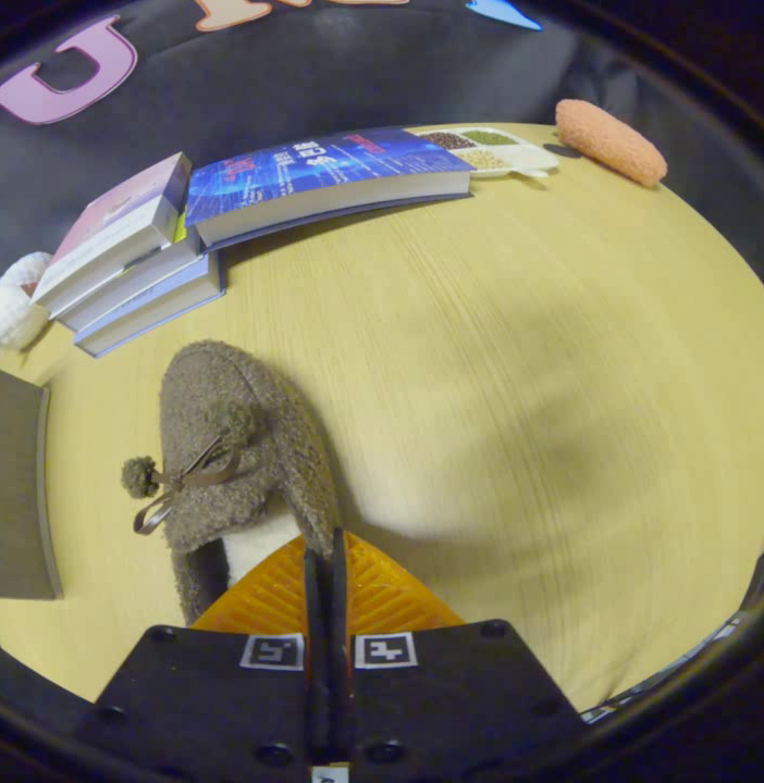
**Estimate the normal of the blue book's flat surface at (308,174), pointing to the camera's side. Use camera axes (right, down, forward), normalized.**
x=0.00, y=-0.42, z=-0.91

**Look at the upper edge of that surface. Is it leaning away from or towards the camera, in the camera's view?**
Away.

